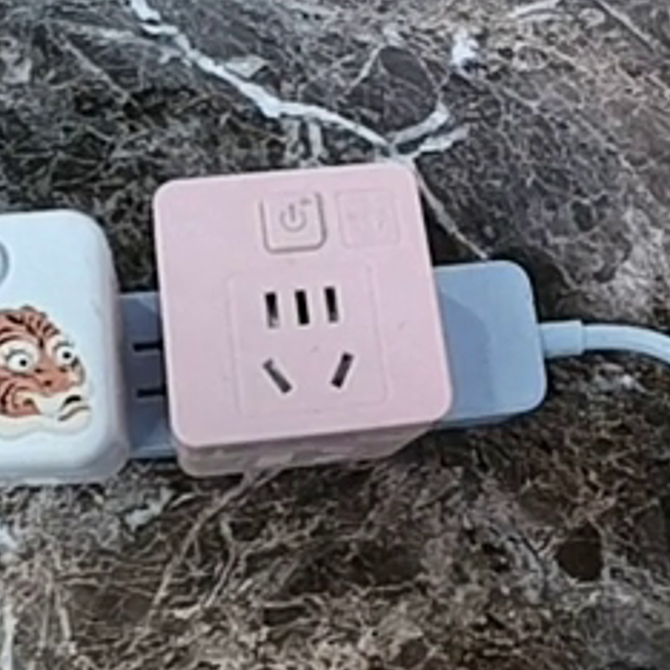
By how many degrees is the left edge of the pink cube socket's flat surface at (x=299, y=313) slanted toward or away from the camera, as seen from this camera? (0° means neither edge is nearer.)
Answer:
toward the camera by 6 degrees
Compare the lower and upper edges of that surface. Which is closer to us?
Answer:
the lower edge
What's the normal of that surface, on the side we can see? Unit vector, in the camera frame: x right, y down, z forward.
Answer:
x=0.13, y=-0.24, z=-0.96
